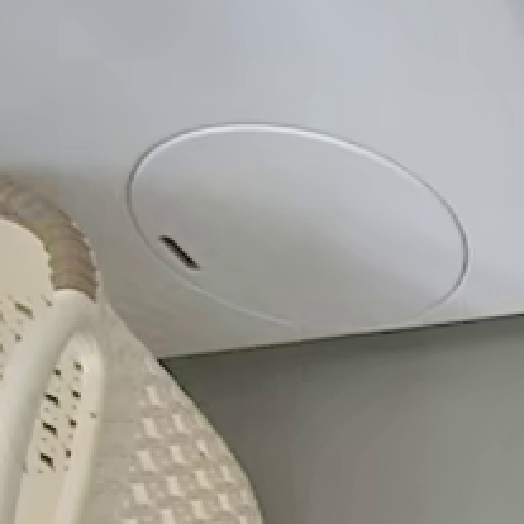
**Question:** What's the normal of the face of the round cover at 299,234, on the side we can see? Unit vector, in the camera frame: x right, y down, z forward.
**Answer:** (-0.17, 0.80, -0.57)

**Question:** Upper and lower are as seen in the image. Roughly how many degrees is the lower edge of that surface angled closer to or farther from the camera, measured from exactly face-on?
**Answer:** 53° farther

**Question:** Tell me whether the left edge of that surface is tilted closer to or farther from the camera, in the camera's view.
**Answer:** Farther

